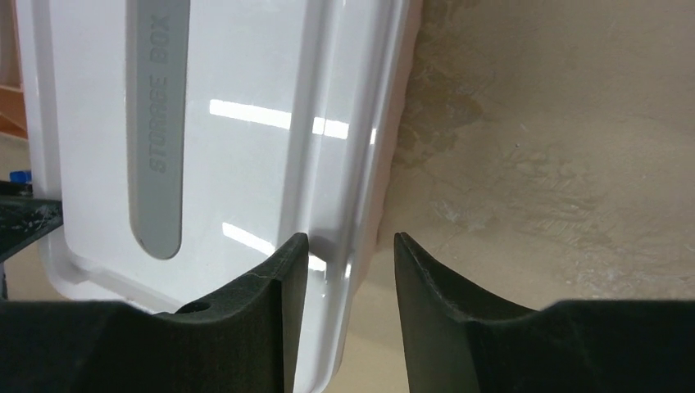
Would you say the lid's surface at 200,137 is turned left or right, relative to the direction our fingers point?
Left
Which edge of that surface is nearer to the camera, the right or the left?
Right
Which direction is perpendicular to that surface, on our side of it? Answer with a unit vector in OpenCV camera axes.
[-0.38, 0.19, -0.91]
